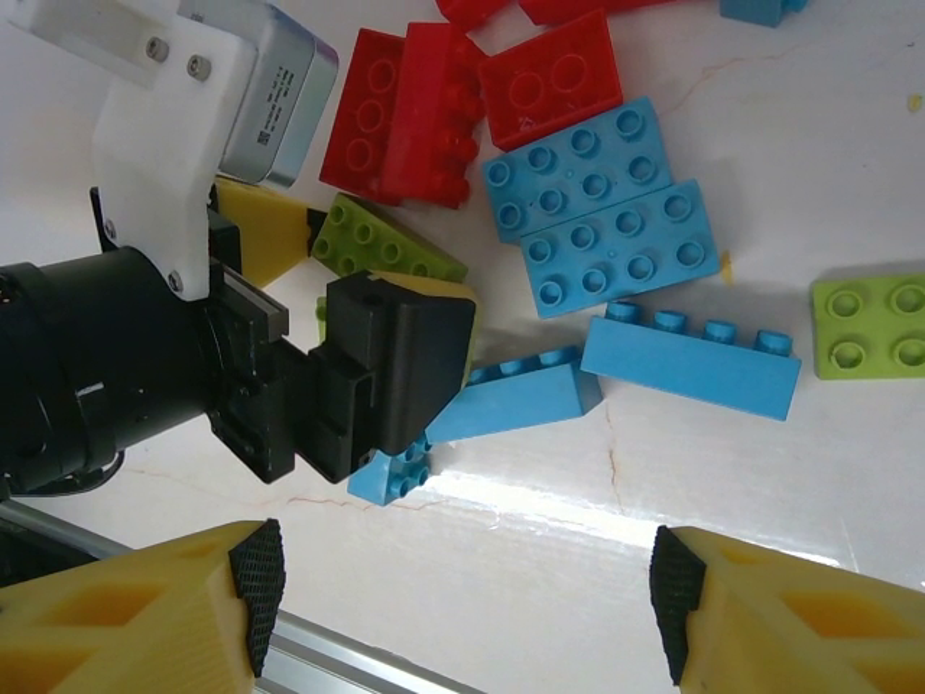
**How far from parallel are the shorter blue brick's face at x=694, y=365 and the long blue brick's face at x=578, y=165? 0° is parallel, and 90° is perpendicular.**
1°

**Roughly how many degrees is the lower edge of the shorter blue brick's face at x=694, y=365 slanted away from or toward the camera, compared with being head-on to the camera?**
7° away from the camera

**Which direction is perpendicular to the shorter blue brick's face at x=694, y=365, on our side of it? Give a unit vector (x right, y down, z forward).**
[-0.44, 0.09, -0.89]

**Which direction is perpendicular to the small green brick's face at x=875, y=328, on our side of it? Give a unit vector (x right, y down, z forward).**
[-0.42, 0.05, -0.91]

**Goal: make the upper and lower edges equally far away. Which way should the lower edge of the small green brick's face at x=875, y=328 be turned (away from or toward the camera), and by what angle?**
Turn it 2° toward the camera

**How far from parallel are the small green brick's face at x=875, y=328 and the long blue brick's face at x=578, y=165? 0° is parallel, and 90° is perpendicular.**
3°

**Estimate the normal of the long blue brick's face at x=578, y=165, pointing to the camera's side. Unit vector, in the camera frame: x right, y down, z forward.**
[-0.44, 0.11, -0.89]

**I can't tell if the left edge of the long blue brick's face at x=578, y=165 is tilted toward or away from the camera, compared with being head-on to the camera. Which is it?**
Away from the camera

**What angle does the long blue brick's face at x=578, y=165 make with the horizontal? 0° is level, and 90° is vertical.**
1°

